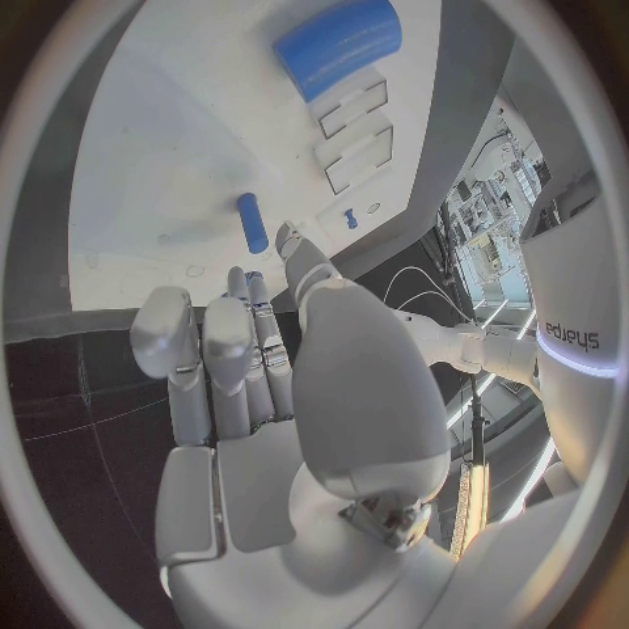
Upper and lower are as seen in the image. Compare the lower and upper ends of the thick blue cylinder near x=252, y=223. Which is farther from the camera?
Upper
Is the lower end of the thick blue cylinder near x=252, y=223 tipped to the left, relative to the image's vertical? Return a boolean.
False
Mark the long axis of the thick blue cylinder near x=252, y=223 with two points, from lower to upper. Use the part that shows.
x=260, y=252 and x=244, y=194
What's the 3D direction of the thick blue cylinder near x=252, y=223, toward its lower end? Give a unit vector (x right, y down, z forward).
[0.40, 0.91, -0.14]
